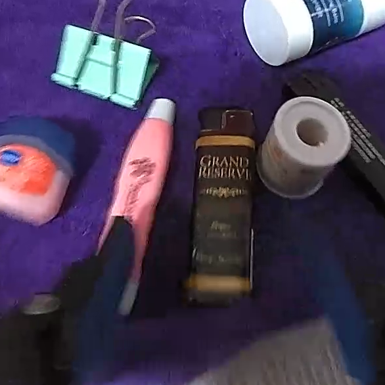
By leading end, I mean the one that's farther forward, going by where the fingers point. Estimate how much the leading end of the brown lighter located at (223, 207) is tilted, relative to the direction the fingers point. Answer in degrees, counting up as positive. 43
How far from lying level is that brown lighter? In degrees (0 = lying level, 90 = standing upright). 2 degrees
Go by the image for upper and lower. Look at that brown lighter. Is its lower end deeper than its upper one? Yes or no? No
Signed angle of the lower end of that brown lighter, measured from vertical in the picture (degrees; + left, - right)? 3
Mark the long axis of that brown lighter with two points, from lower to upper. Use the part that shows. (218, 305) and (227, 108)
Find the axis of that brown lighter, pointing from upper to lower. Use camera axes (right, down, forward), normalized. [-0.08, 0.92, -0.37]
